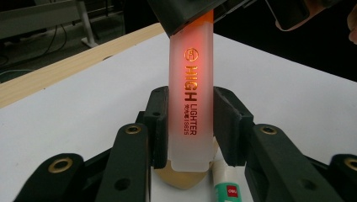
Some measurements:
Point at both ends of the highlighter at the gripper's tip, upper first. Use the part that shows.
(191, 10) and (191, 172)
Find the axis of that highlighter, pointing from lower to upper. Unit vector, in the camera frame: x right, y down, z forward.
[0.00, -1.00, 0.03]
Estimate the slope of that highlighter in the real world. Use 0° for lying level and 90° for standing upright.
44°
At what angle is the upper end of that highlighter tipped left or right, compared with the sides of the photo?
0°
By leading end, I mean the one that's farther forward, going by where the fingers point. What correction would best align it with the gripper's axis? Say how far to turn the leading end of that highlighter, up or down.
turn it down by 71°
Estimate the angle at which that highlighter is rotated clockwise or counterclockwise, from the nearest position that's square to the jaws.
0°
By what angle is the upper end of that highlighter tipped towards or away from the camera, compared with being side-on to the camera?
away by 5°
